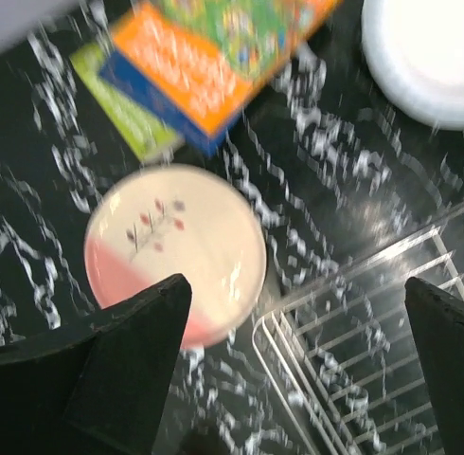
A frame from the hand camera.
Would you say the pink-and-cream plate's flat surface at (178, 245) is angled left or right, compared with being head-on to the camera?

left

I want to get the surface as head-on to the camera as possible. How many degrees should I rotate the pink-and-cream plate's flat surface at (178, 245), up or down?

turn it 8° up

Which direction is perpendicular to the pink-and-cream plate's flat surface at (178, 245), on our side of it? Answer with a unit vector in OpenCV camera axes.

[-0.20, 0.09, -0.98]

